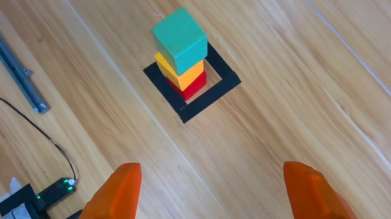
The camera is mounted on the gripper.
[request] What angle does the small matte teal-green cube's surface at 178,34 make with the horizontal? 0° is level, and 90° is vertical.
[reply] 1 degree.
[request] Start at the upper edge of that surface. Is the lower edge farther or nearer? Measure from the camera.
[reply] Nearer.
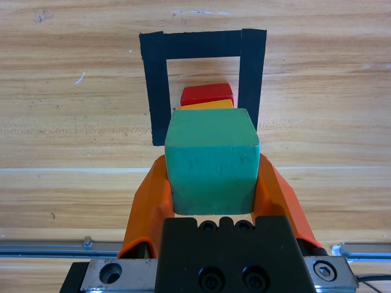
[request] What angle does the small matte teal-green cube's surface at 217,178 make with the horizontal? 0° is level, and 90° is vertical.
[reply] 1 degree.
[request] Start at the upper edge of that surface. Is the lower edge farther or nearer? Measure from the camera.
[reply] Farther.
